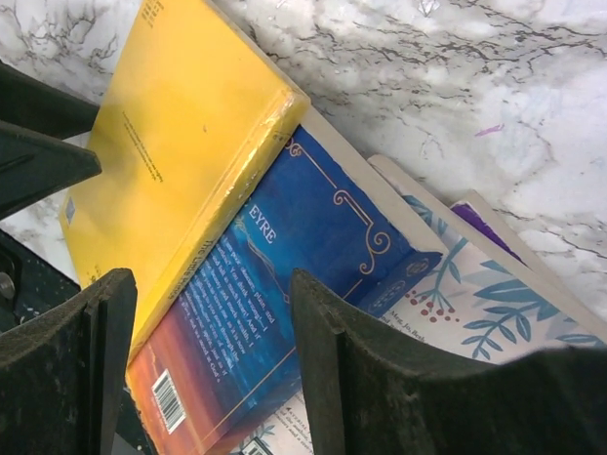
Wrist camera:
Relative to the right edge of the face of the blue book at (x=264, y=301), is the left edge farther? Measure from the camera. yes
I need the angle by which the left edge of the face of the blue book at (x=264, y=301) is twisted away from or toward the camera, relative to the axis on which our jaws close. away by 47°
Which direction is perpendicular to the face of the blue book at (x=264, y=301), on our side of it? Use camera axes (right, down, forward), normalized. (-0.61, -0.02, -0.79)
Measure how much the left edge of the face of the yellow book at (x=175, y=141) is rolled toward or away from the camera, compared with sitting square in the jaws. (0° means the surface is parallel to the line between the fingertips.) away by 47°
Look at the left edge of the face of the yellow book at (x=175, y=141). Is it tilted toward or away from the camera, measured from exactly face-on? away
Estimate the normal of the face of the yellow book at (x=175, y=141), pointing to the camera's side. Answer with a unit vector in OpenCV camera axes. (-0.60, -0.01, -0.80)
